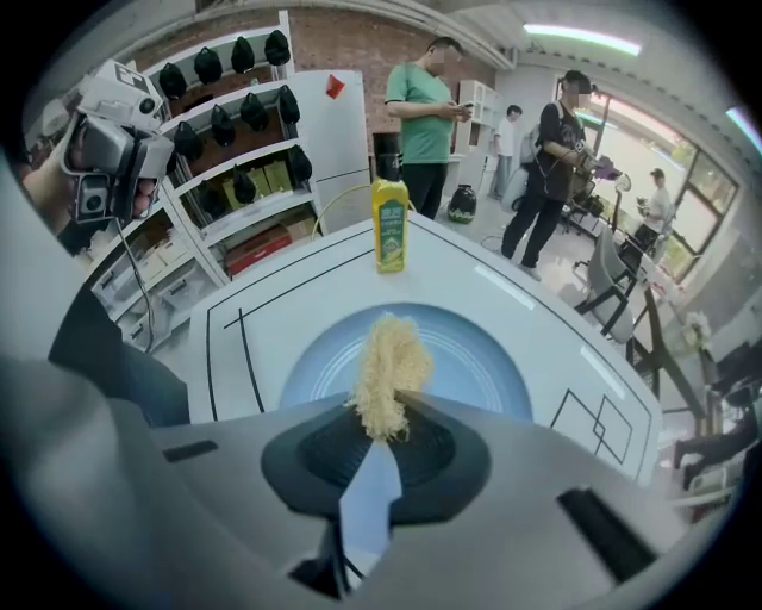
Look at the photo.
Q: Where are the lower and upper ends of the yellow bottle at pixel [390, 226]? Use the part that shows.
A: [391, 271] and [389, 177]
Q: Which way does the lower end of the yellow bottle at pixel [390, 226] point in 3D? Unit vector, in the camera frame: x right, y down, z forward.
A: [0.05, 0.63, 0.78]
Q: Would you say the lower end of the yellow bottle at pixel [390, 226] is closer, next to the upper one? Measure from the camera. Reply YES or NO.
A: NO
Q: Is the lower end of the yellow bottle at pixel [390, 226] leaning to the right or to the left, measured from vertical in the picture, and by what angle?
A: 1 degree right.
